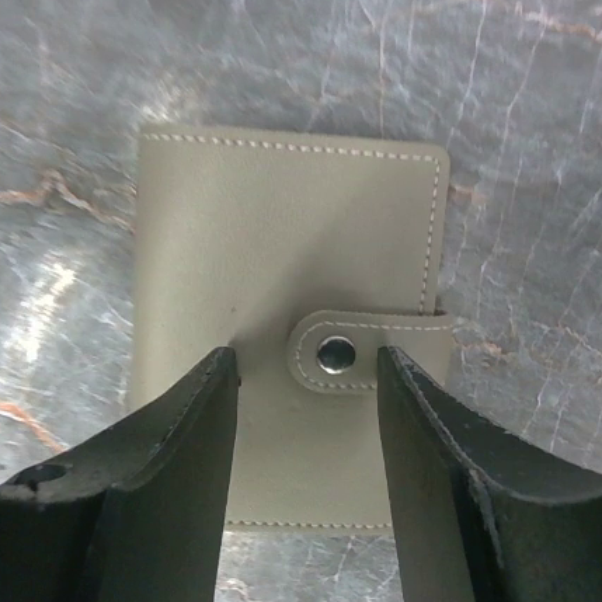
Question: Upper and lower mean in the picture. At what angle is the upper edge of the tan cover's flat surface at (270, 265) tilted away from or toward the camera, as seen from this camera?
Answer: 7° toward the camera

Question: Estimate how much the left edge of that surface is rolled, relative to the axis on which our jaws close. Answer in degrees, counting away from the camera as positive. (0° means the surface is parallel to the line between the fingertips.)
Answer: -2

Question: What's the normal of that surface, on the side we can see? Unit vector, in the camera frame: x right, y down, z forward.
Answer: (0.02, 0.17, -0.98)

